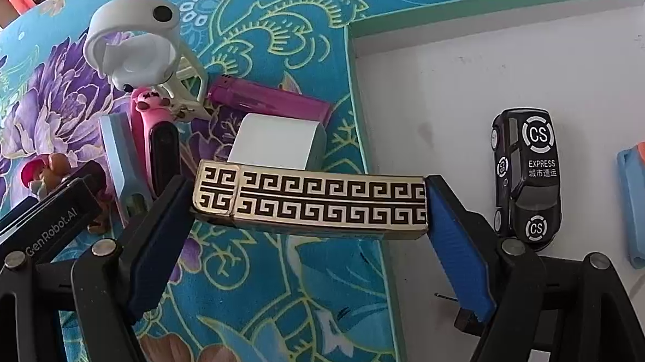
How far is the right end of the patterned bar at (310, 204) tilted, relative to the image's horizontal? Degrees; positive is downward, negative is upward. 5
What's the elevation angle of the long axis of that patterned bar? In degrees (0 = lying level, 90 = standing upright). 9 degrees
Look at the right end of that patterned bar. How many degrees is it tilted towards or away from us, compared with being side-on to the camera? 2 degrees towards us
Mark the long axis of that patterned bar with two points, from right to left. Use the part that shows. (428, 209) and (194, 189)
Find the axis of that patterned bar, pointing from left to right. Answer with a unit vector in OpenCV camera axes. x=1.00, y=0.08, z=-0.01
